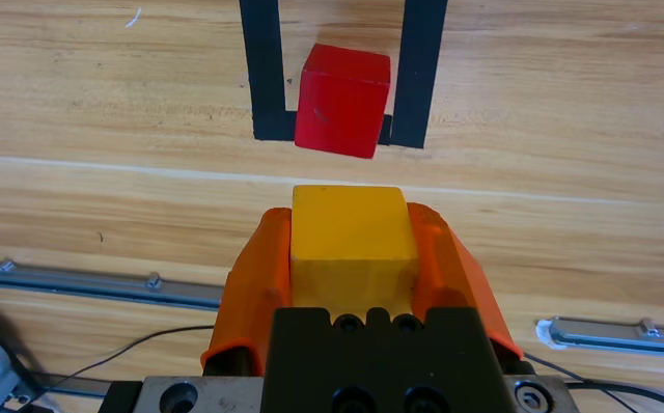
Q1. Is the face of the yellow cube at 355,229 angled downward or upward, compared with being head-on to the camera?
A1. upward

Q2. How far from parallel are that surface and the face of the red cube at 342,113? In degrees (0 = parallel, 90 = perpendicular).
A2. 85°

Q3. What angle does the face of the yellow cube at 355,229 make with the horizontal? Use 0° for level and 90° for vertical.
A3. 84°

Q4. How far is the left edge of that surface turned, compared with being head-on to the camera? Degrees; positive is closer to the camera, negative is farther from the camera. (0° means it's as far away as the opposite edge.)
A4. 5

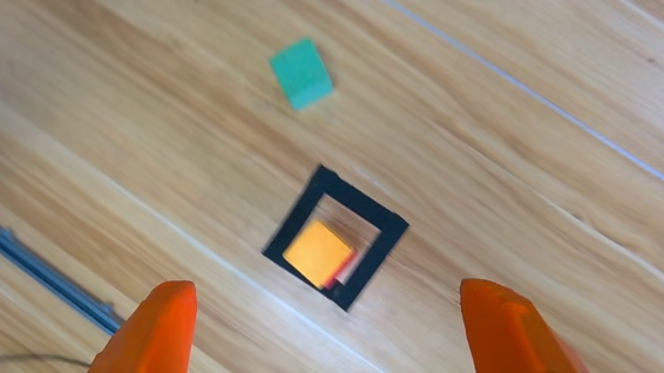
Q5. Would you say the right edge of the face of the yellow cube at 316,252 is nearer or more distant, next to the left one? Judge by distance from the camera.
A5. nearer

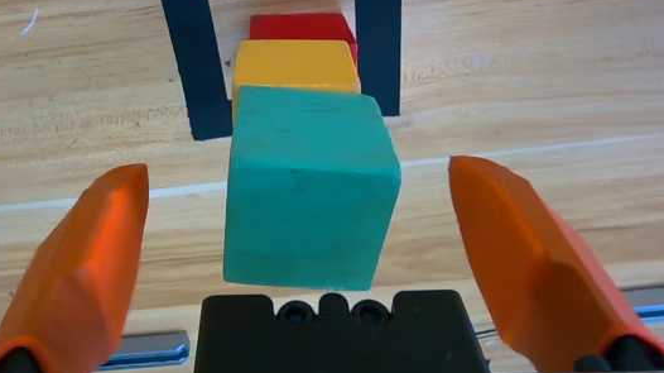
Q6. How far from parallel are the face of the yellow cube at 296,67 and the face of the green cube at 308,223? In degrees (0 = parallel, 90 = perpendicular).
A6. 87°

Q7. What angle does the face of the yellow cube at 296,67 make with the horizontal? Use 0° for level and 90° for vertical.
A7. 88°

